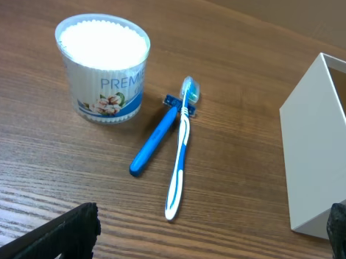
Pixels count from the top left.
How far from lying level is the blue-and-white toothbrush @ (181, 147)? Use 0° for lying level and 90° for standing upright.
4 degrees

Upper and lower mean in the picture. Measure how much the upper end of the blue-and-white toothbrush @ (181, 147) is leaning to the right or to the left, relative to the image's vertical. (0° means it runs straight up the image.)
To the right by 8 degrees

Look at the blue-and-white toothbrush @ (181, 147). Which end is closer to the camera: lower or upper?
The lower end

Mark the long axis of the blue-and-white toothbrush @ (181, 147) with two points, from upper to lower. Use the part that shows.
(191, 77) and (171, 220)

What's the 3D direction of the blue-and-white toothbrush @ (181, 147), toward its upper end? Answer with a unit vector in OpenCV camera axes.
x=0.14, y=-0.79, z=0.59

